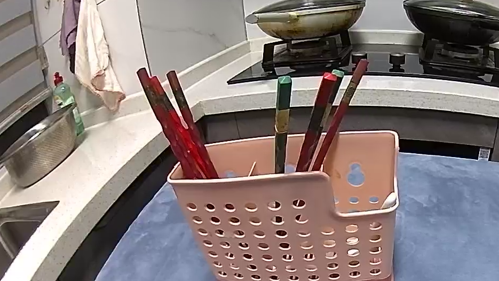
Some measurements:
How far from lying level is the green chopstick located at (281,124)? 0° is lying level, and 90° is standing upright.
66 deg

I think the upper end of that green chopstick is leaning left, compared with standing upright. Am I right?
no

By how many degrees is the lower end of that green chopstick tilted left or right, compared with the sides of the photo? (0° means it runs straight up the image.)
left by 3 deg

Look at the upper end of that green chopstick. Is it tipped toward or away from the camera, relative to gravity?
toward the camera

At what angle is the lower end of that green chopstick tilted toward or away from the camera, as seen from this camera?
away from the camera by 46 deg

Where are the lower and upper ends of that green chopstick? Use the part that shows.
(279,173) and (285,75)

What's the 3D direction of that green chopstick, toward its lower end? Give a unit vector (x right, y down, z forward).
(0.07, 0.68, 0.73)

